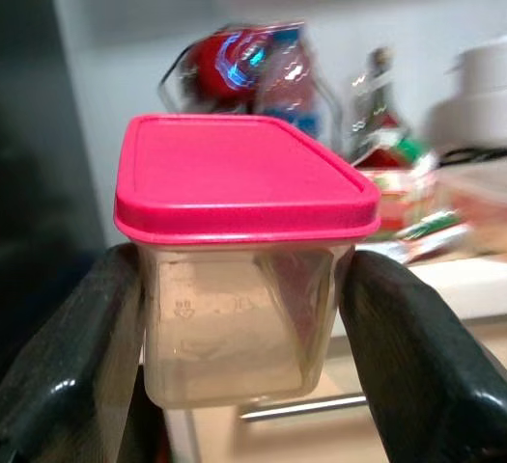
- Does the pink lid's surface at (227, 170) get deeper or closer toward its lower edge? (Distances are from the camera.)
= Closer
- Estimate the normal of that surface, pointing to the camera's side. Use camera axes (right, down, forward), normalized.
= (0.07, -0.90, -0.42)
